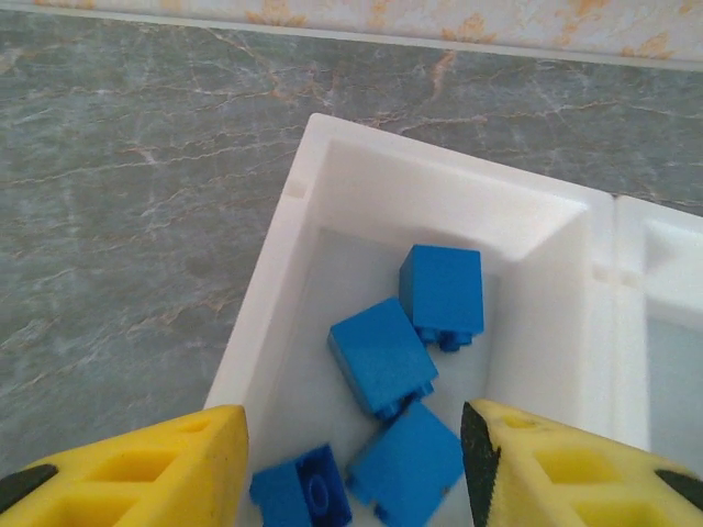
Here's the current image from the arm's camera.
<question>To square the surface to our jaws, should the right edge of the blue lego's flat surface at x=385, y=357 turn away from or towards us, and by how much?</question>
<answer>Turn it towards us by 7 deg</answer>
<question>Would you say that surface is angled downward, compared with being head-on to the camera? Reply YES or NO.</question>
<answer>NO</answer>
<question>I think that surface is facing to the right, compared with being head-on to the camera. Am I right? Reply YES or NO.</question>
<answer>YES</answer>
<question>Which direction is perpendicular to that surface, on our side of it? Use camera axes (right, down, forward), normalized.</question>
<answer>x=0.10, y=-0.36, z=-0.93</answer>
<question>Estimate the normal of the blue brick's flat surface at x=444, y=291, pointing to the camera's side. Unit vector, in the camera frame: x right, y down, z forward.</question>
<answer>x=0.11, y=-0.36, z=-0.93</answer>
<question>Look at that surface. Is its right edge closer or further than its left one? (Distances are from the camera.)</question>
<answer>Further</answer>
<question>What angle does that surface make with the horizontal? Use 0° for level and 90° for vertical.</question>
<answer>0 deg</answer>
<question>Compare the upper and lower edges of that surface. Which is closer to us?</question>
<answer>Lower</answer>
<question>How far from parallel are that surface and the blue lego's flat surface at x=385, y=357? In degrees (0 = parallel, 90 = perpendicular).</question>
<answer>1 deg</answer>
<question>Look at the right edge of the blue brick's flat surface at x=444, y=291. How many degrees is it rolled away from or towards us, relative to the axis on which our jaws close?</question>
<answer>Away by 7 deg</answer>
